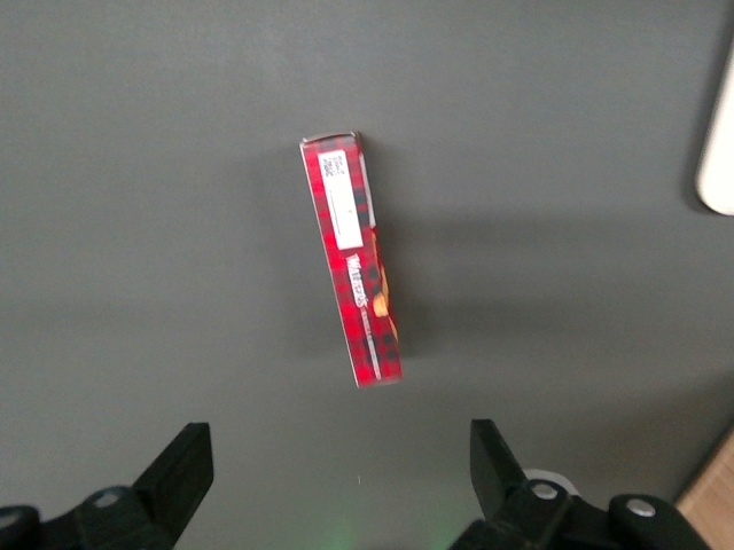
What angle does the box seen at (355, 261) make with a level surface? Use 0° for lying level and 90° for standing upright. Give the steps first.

Ends: lower (380, 384); upper (328, 134)
Axis, upper to lower (right, down, forward): x=0.19, y=0.95, z=0.24
Up: x=-0.03, y=0.32, z=-0.95
Result: 4 degrees

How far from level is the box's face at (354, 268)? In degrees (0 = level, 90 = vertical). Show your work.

Normal (right, down, forward): x=0.01, y=0.25, z=-0.97
Up: x=-0.03, y=0.32, z=-0.95
Result: 4 degrees

